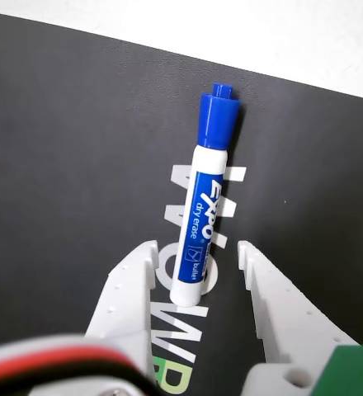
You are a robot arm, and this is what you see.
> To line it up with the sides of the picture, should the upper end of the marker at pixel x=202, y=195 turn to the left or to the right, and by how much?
Turn it 10 degrees to the left
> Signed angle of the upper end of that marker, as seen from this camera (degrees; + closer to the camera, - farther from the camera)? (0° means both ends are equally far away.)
23
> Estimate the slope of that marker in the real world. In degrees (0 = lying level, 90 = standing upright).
1 degree
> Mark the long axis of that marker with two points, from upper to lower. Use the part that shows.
x=222, y=84 and x=181, y=306
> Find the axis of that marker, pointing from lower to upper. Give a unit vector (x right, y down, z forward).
(0.14, -0.92, -0.36)
